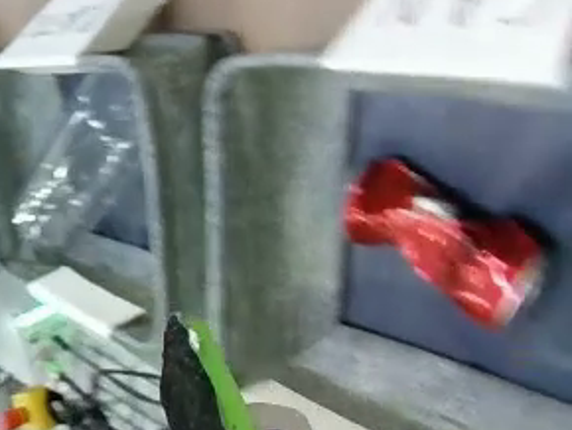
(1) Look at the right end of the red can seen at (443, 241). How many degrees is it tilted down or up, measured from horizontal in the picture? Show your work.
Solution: Ends: right (531, 301); left (352, 184)
Result: down by 33 degrees
